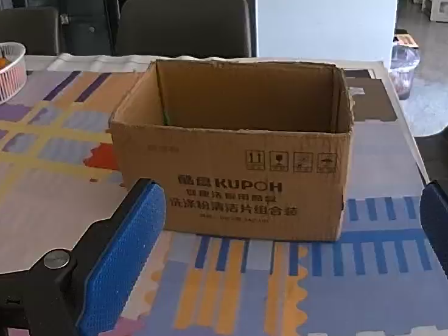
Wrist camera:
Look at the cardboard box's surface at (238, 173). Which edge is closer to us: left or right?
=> right
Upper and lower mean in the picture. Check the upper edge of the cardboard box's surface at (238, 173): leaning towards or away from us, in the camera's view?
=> towards
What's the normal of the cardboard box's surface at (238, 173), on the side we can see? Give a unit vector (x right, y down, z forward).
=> x=-0.19, y=0.66, z=-0.73
